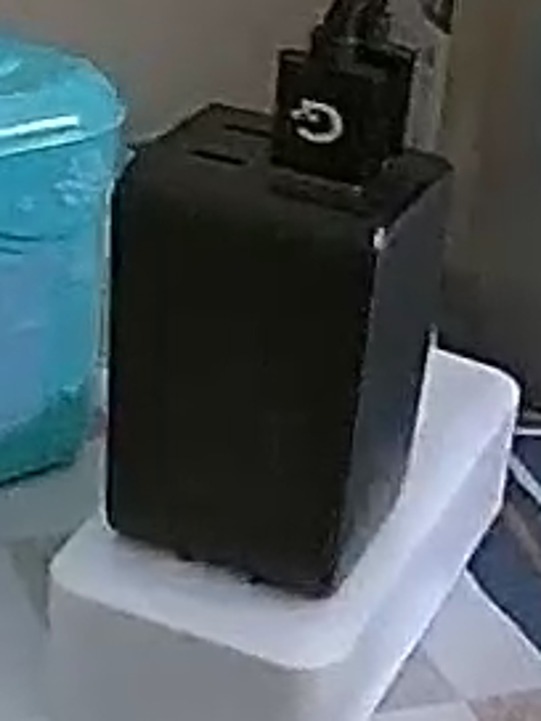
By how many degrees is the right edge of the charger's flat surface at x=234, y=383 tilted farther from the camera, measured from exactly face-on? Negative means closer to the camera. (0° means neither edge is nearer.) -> -22
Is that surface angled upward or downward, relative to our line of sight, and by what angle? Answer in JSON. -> {"direction": "down", "degrees": 28}
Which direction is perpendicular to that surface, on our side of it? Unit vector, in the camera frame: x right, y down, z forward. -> (-0.32, 0.43, -0.85)
